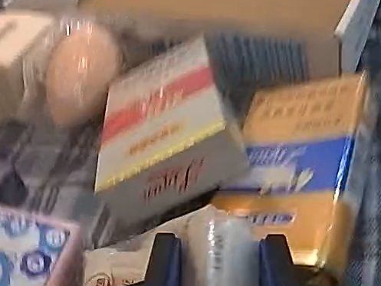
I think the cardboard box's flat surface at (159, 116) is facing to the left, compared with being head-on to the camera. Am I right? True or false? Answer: True.
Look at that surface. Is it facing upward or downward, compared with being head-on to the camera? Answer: Up.
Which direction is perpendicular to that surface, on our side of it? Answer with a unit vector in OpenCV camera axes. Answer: [-0.48, -0.70, -0.53]
